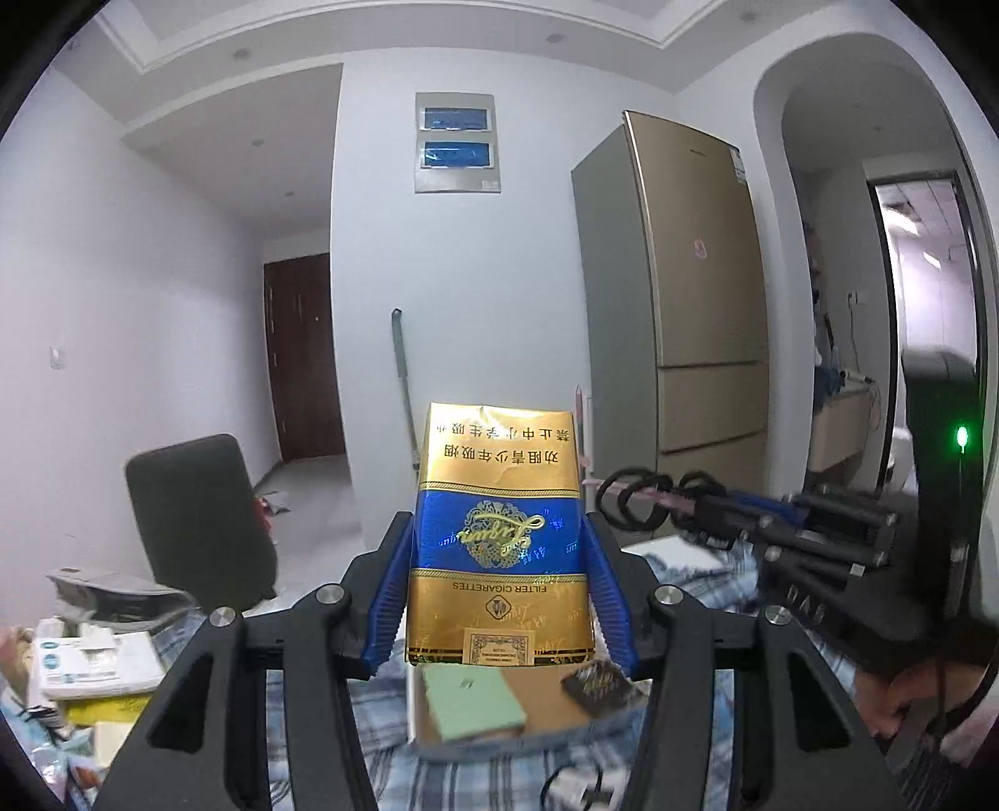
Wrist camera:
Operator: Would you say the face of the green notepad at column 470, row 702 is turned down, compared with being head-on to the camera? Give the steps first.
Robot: Normal (right, down, forward): (-0.02, -1.00, -0.09)
Result: nope
